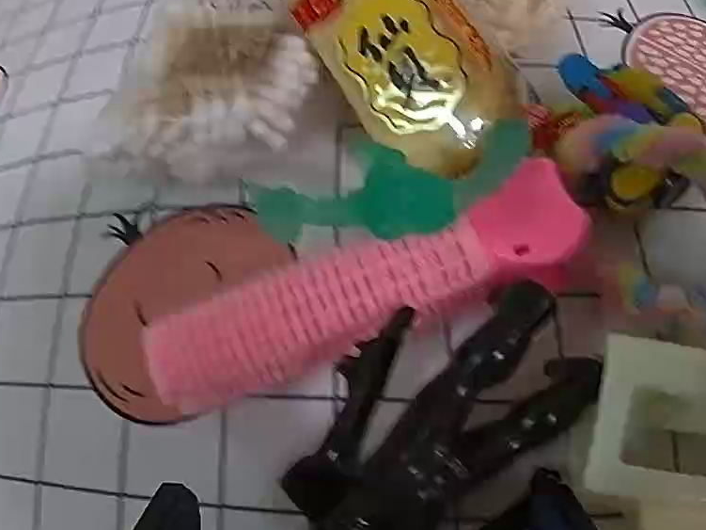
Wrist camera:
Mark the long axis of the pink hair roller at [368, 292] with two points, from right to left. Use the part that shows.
[583, 207] and [153, 383]
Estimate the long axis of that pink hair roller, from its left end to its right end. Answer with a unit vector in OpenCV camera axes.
x=0.93, y=-0.38, z=0.01
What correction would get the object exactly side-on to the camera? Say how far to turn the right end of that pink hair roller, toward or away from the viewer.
Turn it toward the viewer by 1 degree.
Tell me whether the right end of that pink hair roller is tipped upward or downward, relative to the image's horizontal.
Up.
